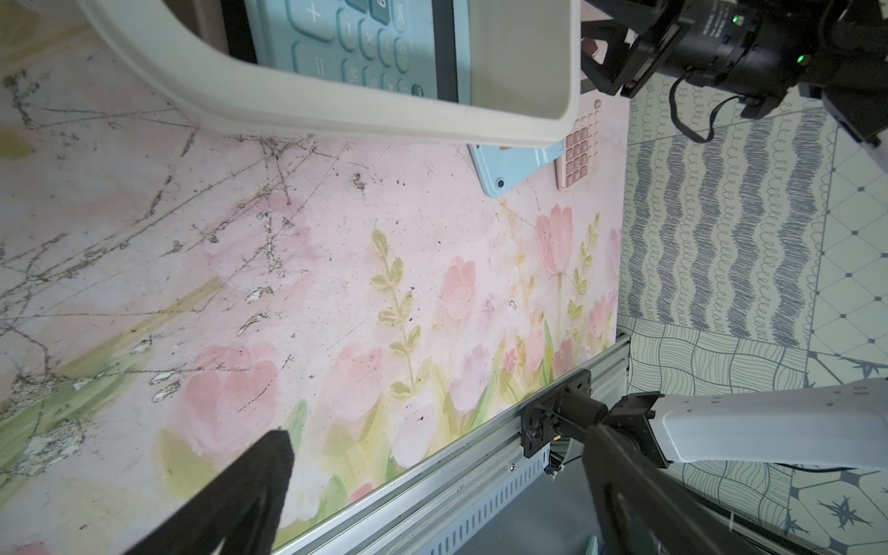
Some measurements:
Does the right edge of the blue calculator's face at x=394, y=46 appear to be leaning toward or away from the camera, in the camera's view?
Away
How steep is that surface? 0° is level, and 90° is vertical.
9 degrees
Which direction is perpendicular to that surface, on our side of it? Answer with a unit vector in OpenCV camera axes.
x=0.76, y=0.14, z=-0.64
